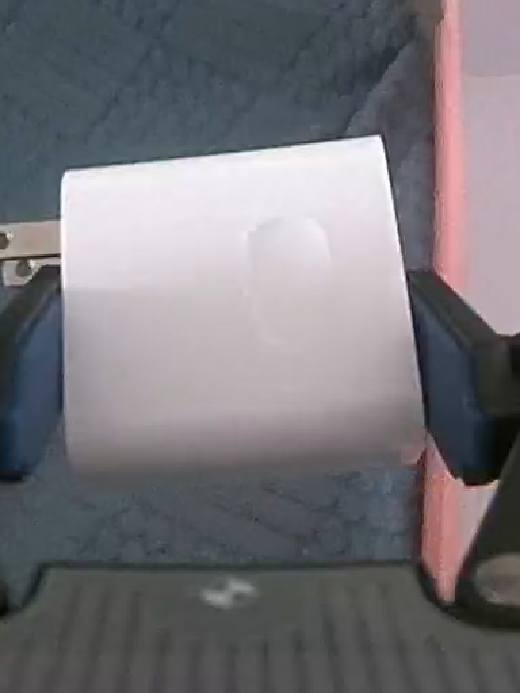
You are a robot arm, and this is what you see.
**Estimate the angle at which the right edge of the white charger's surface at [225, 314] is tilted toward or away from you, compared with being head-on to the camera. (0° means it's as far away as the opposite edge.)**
5 degrees toward

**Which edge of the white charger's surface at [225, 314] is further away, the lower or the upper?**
Upper

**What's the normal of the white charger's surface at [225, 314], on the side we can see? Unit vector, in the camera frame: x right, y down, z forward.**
(-0.05, -0.21, -0.98)

